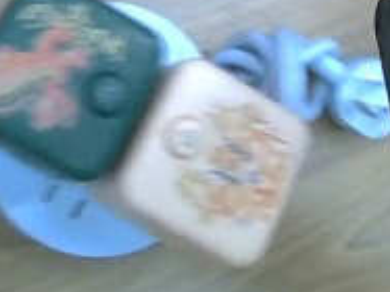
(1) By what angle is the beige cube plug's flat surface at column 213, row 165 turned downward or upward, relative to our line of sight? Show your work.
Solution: Normal (right, down, forward): [0.33, -0.03, -0.94]
Result: up by 1°
